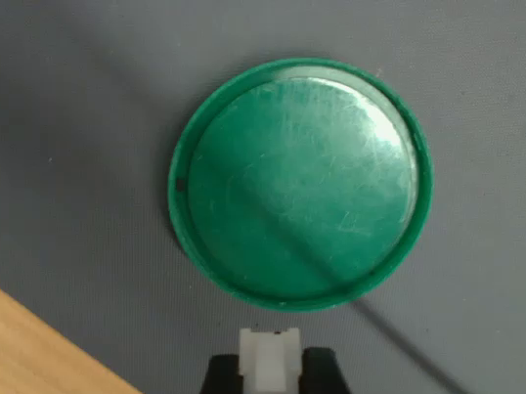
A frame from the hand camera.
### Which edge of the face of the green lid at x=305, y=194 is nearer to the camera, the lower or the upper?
the upper edge

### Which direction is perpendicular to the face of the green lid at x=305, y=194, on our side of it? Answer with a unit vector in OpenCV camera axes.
x=0.05, y=0.30, z=-0.95

